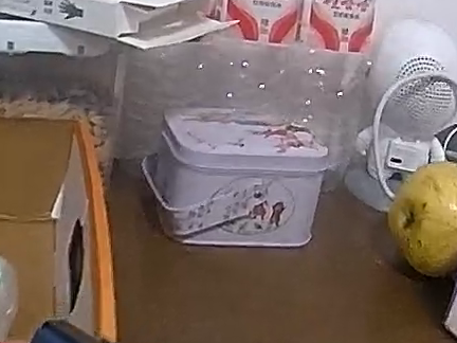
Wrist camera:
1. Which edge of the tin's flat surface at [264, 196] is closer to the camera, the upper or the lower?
upper
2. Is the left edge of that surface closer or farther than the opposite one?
closer
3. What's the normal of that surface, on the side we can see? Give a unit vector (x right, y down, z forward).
[0.31, 0.37, -0.88]
